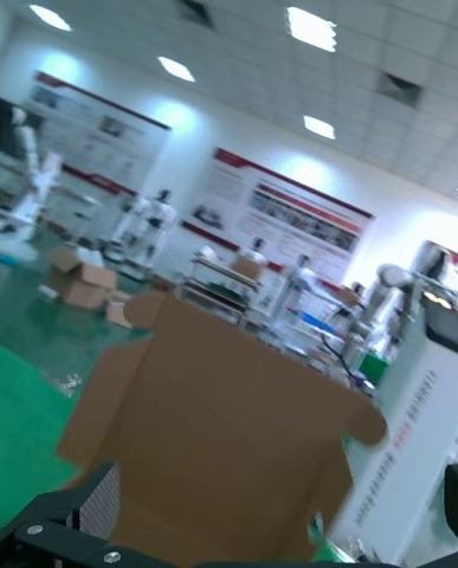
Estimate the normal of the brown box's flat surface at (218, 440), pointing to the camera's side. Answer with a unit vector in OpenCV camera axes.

(-0.19, -0.01, -0.98)

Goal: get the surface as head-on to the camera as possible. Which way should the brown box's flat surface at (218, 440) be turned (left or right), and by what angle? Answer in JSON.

{"turn": "right", "degrees": 12}

